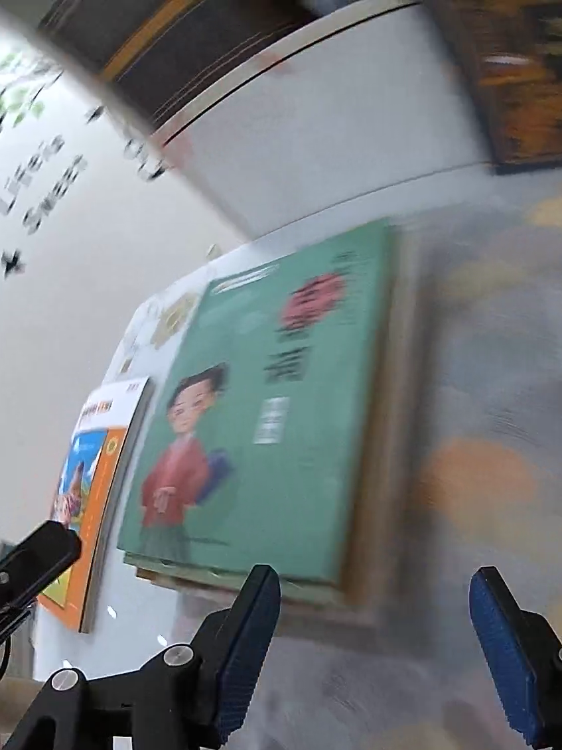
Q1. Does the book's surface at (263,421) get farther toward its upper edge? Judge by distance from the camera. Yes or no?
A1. yes

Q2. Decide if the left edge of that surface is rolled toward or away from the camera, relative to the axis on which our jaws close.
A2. away

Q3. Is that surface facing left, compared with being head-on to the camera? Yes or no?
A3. yes

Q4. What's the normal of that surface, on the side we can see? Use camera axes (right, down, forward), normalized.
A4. (-0.56, -0.53, -0.63)

